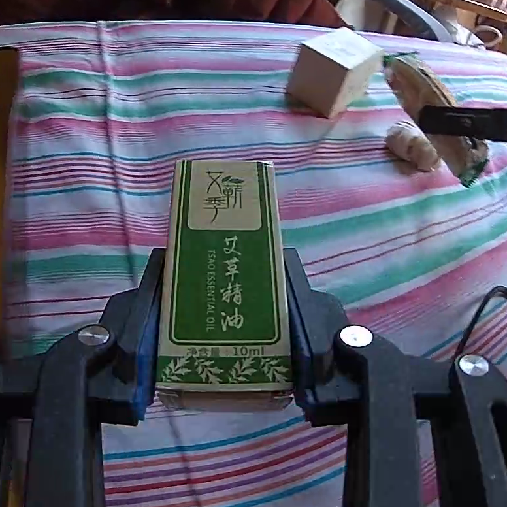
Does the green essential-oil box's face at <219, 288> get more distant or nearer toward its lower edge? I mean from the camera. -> Nearer.
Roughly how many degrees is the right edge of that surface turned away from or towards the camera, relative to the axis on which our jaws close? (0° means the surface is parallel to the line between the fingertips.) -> Towards by 2°.
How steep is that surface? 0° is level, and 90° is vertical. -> 12°.
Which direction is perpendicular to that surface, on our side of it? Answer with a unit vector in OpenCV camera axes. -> x=0.04, y=-0.53, z=-0.85
